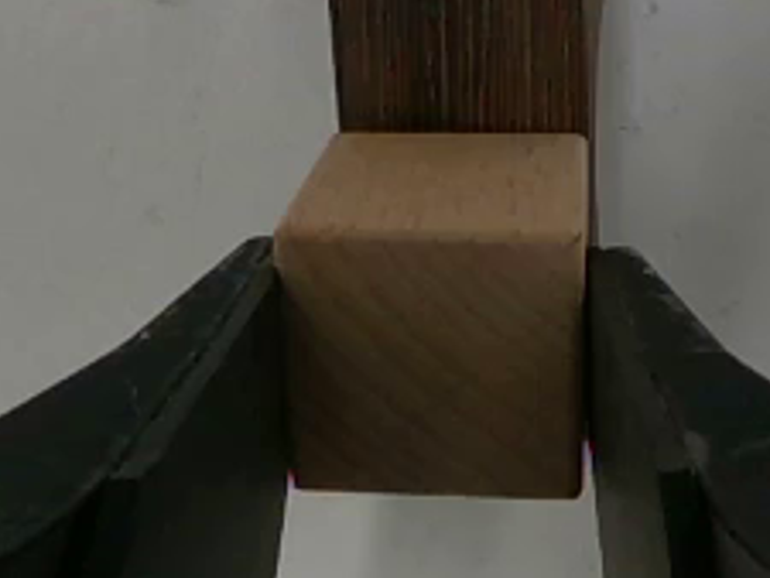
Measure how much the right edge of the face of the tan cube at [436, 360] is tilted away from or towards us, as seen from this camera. towards by 12°
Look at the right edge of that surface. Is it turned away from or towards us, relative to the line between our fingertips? towards
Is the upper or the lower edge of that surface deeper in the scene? lower
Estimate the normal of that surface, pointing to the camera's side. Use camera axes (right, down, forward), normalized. (-0.22, 0.37, -0.90)
